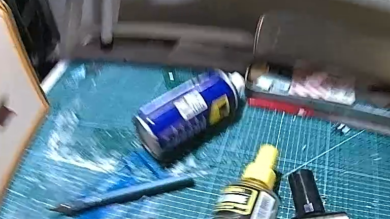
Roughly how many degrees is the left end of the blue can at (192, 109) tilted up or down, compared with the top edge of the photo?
31° down
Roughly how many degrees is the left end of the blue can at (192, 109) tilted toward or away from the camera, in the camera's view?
23° toward the camera
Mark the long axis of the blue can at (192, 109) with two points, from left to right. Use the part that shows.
(141, 140) and (243, 80)
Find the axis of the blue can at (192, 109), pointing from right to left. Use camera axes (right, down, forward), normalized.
(-0.80, 0.46, -0.39)
